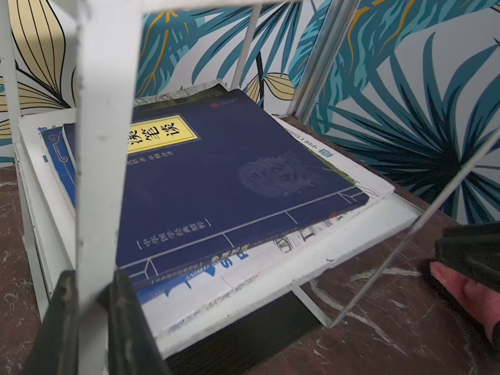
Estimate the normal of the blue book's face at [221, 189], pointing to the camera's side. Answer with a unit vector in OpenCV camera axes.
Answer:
(0.36, -0.66, -0.66)
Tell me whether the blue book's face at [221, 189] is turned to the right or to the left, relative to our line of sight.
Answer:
to the right
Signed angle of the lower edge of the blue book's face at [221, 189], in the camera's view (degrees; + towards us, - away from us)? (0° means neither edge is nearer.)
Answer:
43
